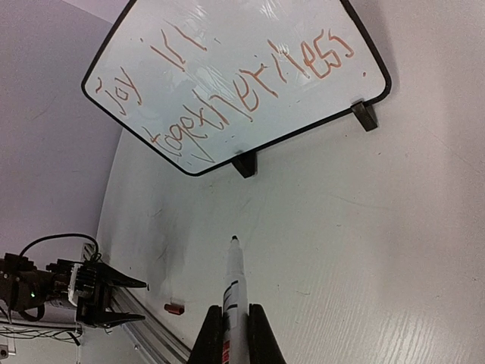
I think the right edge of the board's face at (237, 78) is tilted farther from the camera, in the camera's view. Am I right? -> no
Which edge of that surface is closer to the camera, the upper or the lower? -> upper
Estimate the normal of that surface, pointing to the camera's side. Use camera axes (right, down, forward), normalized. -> (-0.20, 0.81, -0.55)
